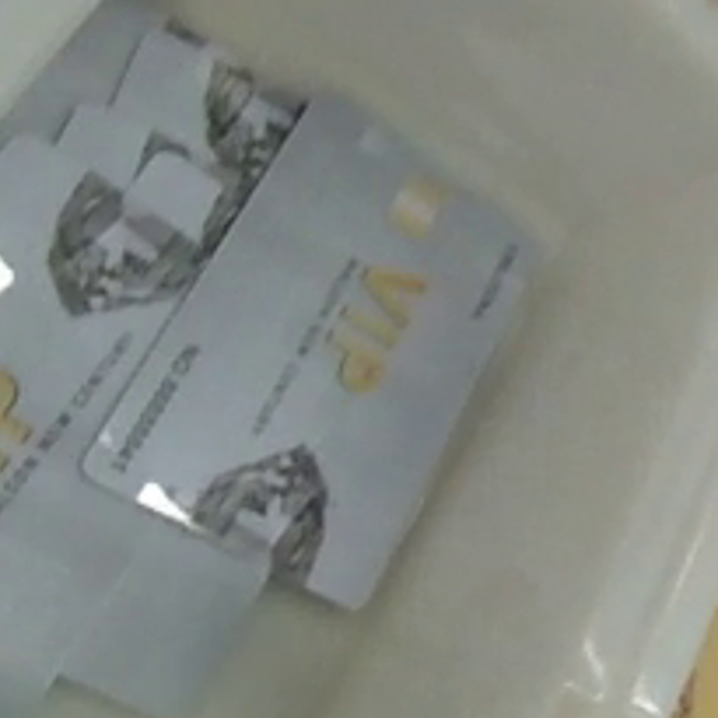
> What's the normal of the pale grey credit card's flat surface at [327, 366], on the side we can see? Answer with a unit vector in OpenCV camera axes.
x=0.42, y=-0.17, z=-0.89
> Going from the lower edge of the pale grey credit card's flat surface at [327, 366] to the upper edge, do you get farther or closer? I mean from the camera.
Farther
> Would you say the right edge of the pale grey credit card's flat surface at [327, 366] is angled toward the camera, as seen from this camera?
No
